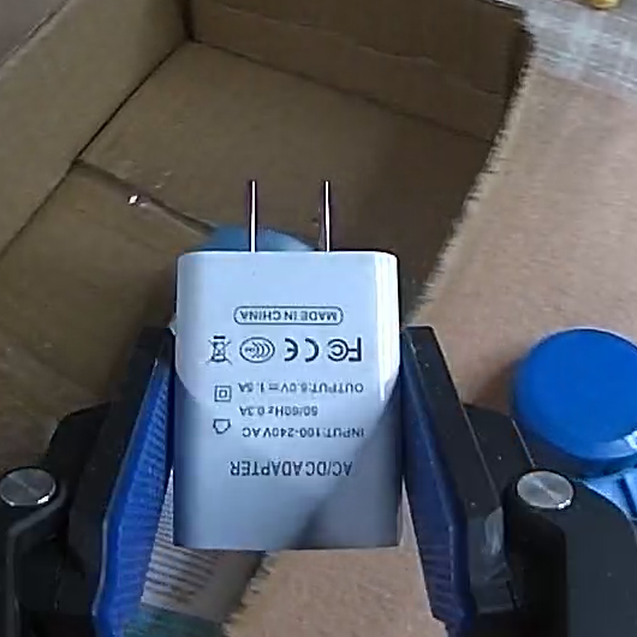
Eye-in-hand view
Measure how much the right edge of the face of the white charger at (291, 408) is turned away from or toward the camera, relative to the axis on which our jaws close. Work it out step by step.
Normal (right, down, forward): [0.02, -0.23, -0.97]
Line between the fingertips: [1.00, 0.00, 0.05]
Result: 1 deg toward
